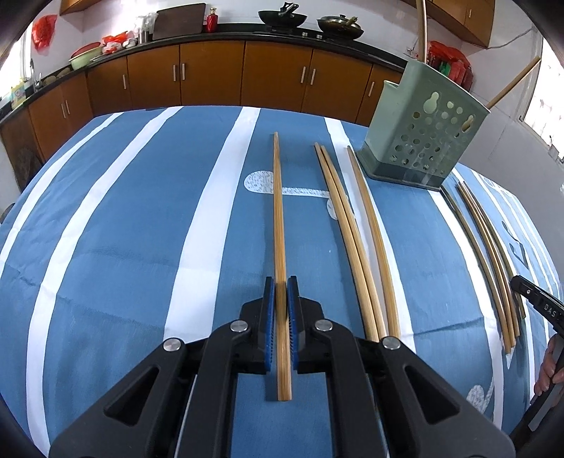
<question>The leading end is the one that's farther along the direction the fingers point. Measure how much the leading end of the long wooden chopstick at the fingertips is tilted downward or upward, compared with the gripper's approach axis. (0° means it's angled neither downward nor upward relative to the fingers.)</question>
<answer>36° upward.</answer>
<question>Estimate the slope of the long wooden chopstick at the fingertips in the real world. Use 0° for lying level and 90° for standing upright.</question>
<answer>0°.</answer>
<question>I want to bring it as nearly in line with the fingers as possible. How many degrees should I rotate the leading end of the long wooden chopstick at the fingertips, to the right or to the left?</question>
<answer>Turn it 2° to the right.</answer>
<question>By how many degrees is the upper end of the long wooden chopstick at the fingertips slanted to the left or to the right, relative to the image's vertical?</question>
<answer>2° to the left.</answer>
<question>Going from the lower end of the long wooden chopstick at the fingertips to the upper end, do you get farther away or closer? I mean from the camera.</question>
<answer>Farther away.</answer>
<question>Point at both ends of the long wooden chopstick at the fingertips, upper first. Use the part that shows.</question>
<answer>(275, 132) and (285, 400)</answer>
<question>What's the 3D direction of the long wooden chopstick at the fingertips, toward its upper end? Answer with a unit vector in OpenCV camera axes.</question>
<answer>(-0.03, -0.78, 0.62)</answer>
